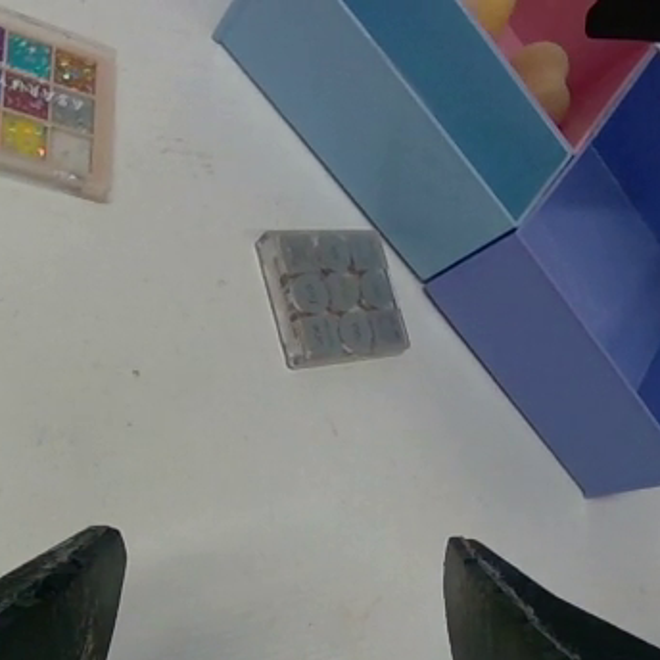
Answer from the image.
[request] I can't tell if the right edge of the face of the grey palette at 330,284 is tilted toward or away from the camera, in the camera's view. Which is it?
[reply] Away.
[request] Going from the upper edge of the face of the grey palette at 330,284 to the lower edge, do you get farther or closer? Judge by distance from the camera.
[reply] Closer.
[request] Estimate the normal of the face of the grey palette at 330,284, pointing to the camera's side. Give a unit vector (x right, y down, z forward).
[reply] x=0.54, y=-0.34, z=-0.77
